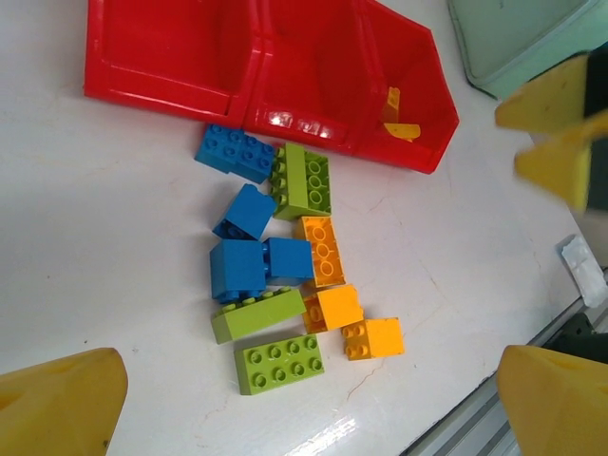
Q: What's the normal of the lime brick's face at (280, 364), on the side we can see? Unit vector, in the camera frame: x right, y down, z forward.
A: [0.50, -0.35, -0.80]
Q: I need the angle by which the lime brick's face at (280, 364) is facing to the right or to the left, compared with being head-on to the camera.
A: 27 degrees to the right
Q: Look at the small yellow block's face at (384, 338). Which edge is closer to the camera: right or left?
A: The left edge
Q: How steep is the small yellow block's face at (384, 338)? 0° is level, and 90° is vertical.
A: 0 degrees
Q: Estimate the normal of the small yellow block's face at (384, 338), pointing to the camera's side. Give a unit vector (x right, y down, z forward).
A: [0.50, -0.34, -0.80]
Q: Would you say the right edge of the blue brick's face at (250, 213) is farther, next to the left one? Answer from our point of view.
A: Yes
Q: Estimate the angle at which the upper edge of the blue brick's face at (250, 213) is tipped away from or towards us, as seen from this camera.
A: 23 degrees away from us
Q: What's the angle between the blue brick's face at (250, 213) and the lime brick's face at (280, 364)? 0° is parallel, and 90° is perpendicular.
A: 1 degree
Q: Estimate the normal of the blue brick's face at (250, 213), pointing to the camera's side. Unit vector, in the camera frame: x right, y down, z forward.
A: [0.50, -0.33, -0.80]
